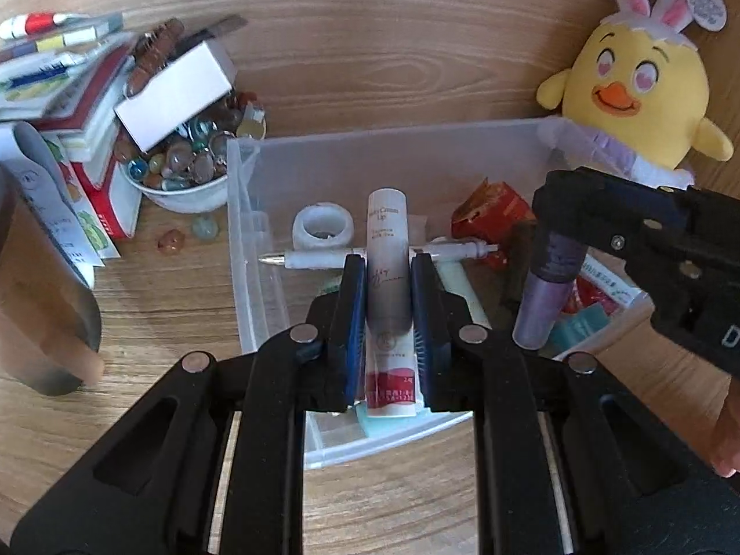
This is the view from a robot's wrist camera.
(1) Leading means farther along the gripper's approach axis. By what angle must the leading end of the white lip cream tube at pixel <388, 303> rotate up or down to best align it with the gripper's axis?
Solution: turn it 39 degrees down
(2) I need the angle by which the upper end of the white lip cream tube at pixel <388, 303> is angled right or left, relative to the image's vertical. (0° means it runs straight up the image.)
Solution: 1 degree left
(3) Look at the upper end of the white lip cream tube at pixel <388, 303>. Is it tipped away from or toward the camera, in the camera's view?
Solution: away from the camera
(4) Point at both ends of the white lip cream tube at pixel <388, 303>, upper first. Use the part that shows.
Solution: <386, 188> and <389, 418>
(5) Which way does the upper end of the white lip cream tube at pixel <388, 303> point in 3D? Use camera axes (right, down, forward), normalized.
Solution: x=0.01, y=-0.94, z=0.33
